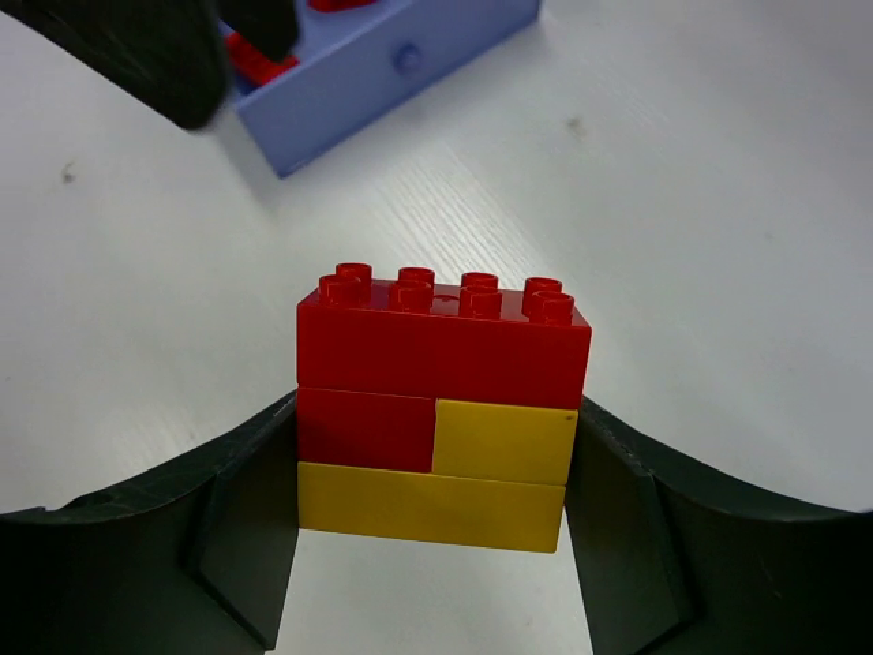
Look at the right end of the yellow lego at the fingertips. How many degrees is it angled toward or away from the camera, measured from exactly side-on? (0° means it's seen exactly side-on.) 1 degree away from the camera
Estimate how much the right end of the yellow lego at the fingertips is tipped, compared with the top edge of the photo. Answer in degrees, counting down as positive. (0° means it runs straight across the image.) 5
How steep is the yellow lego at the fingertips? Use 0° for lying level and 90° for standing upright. 5 degrees
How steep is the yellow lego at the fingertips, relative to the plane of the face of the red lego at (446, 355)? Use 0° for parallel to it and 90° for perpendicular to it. 1 degree
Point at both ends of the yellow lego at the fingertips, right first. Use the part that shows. (563, 521) and (293, 495)
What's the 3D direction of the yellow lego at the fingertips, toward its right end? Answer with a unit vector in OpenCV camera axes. [1.00, 0.09, 0.00]
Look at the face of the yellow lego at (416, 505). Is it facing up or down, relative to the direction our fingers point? up
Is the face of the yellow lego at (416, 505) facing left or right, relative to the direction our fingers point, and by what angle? 2 degrees left
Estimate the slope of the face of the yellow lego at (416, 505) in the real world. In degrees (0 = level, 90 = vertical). 32 degrees
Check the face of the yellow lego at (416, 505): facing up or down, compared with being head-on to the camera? down
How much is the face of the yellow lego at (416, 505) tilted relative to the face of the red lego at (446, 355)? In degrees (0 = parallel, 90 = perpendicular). 1 degree
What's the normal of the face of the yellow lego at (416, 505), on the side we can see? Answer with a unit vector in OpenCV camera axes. [-0.03, 0.28, -0.96]
